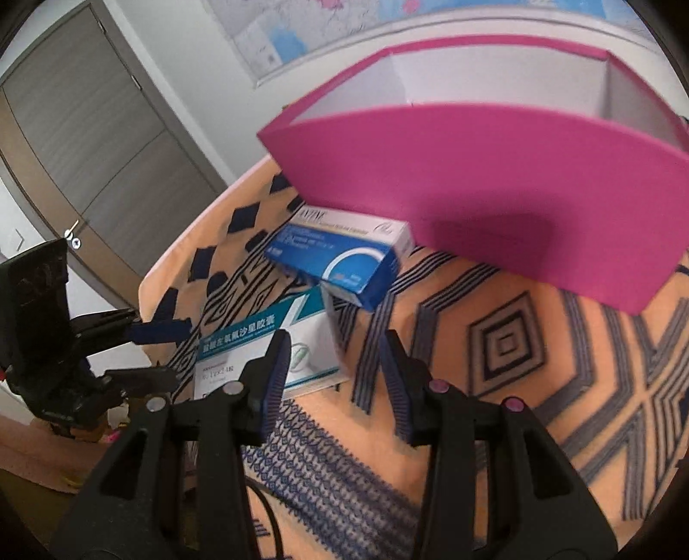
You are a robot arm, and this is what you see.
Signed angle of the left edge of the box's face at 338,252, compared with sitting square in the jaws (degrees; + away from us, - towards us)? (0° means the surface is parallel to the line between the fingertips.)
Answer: 25
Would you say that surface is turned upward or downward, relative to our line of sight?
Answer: upward
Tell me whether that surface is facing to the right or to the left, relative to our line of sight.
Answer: to the left
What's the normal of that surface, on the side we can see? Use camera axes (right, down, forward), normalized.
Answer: x=-0.39, y=-0.57, z=-0.72
